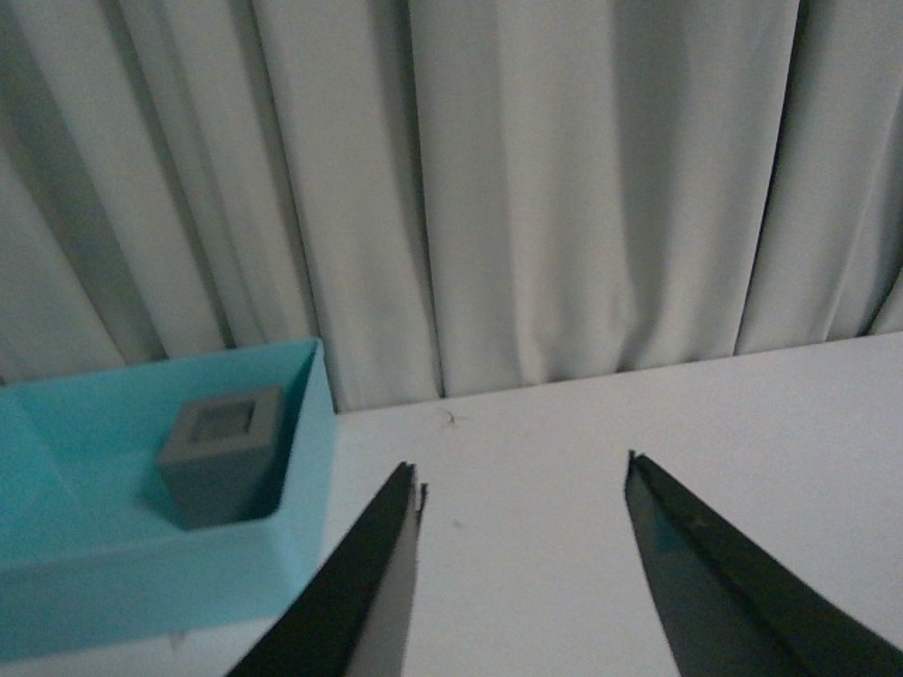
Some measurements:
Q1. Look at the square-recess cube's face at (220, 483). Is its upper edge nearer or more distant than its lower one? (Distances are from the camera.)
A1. nearer

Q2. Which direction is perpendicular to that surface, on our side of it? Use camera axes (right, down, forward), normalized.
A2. [0.13, 0.47, -0.87]

